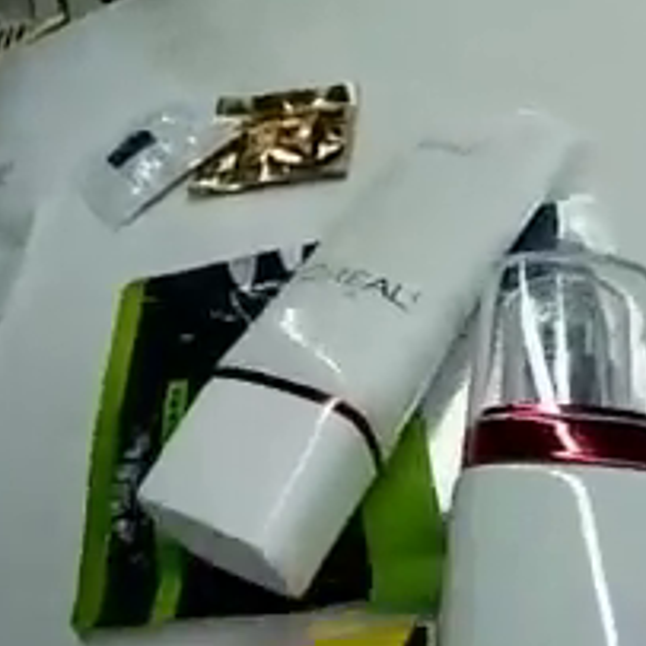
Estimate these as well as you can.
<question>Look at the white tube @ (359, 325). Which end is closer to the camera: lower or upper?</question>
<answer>Lower</answer>
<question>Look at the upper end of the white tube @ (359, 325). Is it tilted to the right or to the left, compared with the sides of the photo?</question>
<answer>Right</answer>
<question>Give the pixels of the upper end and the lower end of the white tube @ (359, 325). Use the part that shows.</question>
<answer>(531, 100) and (205, 562)</answer>
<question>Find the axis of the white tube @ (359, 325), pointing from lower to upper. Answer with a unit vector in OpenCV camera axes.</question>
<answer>(0.49, -0.64, 0.60)</answer>
